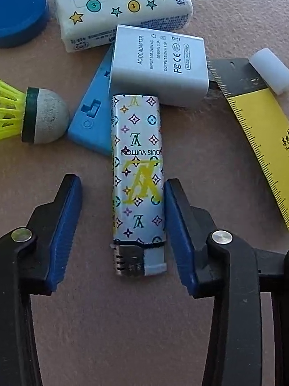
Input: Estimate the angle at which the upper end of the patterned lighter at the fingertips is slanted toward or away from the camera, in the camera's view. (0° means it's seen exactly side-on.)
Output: Away by 6 degrees
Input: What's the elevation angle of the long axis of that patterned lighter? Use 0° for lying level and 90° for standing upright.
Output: 5 degrees
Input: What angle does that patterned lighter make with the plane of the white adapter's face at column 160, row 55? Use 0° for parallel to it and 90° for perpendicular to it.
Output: 6 degrees
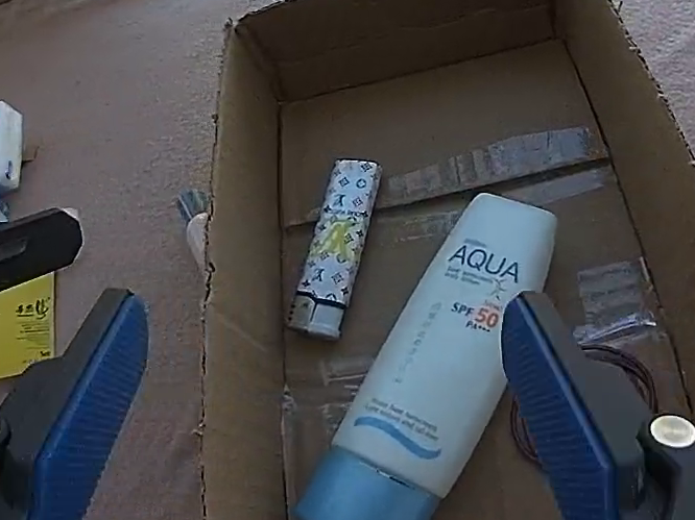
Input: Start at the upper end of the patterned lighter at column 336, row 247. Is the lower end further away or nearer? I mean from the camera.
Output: Nearer
